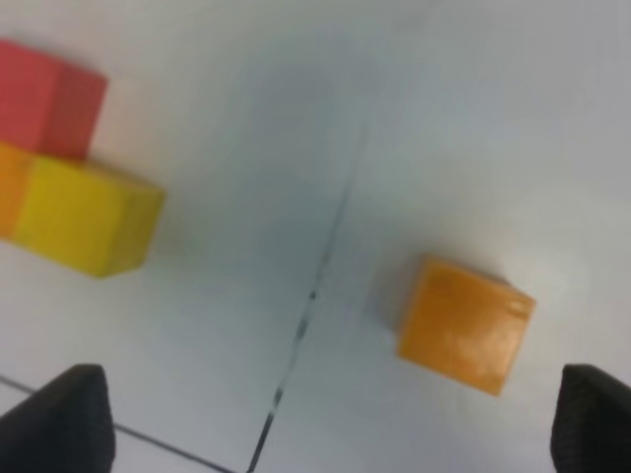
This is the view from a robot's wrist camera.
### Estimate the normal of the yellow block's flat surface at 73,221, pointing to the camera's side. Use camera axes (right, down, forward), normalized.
(-0.07, 0.05, -1.00)

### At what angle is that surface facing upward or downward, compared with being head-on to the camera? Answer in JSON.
{"direction": "down", "degrees": 2}

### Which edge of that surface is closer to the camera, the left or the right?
right

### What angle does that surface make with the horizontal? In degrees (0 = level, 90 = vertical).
5 degrees

